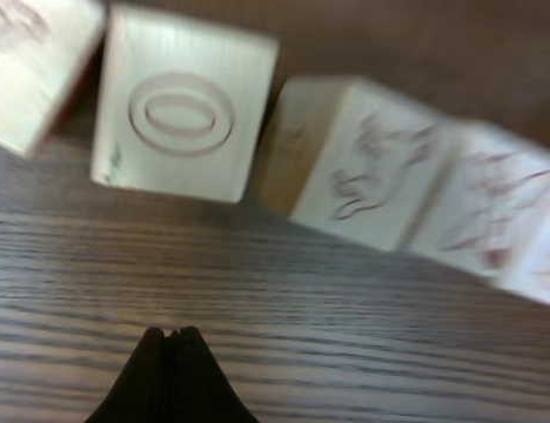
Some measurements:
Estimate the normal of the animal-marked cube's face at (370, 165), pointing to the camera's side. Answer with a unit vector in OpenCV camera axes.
[0.35, 0.32, -0.88]

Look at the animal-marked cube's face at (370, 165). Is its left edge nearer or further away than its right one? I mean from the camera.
Nearer

